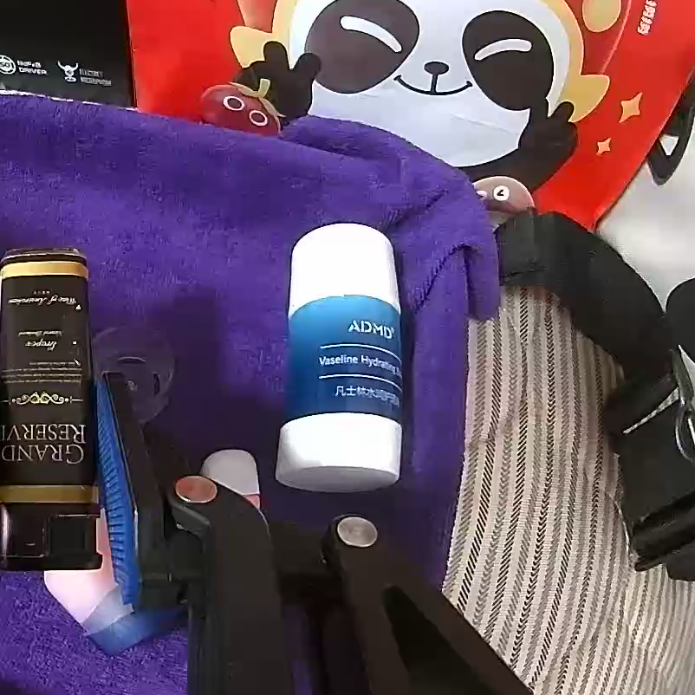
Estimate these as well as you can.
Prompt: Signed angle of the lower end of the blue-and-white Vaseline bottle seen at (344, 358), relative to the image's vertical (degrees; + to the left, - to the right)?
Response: 1

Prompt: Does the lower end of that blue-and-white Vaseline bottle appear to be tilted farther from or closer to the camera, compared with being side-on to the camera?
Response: closer

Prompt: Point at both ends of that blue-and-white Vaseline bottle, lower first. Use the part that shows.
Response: (335, 492) and (341, 222)

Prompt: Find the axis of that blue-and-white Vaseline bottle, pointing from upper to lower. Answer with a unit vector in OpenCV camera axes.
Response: (0.01, 0.91, -0.42)

